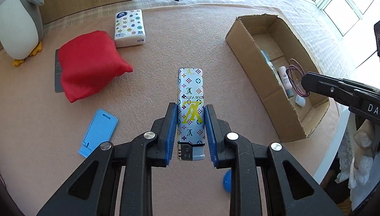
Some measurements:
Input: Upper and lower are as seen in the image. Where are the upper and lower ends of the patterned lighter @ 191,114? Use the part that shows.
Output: 190,68 and 191,160
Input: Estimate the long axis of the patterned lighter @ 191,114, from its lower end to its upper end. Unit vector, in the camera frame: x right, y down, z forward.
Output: (-0.01, -0.99, 0.15)
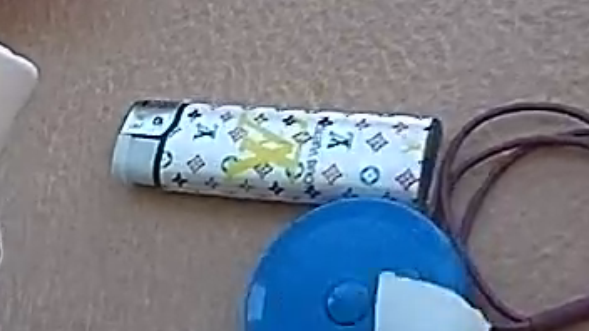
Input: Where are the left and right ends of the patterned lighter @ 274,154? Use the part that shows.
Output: 111,149 and 438,158
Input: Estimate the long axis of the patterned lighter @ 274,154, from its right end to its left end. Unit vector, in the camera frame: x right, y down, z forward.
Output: (-0.92, -0.03, 0.39)
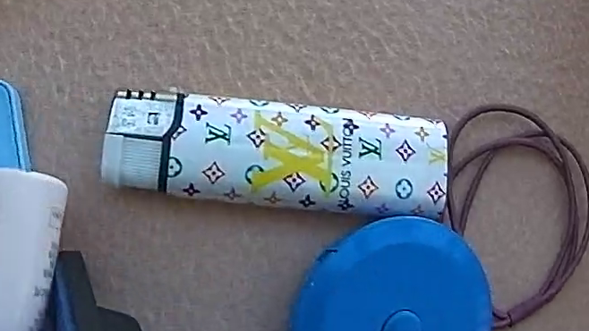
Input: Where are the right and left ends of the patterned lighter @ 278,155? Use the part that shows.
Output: 448,172 and 103,138
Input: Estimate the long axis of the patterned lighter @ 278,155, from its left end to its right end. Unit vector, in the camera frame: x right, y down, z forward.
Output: (0.98, 0.10, 0.16)
